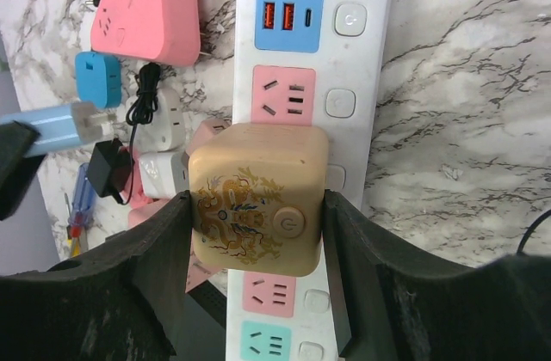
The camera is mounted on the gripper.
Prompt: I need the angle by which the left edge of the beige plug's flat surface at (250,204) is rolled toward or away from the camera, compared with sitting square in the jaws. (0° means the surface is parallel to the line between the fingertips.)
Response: 9° away from the camera.

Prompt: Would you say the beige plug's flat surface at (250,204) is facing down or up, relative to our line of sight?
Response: Down.

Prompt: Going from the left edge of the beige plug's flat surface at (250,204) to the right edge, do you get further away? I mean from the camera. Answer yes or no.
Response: No.

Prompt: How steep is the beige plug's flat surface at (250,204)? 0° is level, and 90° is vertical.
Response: 26°.

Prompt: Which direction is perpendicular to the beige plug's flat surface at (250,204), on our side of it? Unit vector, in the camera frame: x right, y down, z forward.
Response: (-0.17, 0.35, -0.92)

